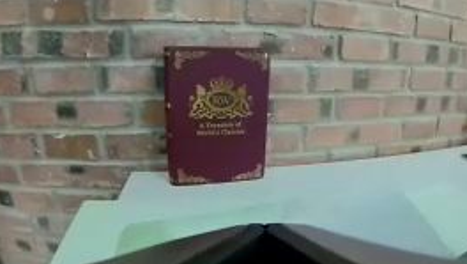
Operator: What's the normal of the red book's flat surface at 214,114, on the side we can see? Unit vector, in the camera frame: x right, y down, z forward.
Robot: [0.17, 0.33, -0.93]
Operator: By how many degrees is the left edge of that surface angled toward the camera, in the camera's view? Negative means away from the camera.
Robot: 6
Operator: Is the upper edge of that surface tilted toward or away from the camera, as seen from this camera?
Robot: Toward the camera
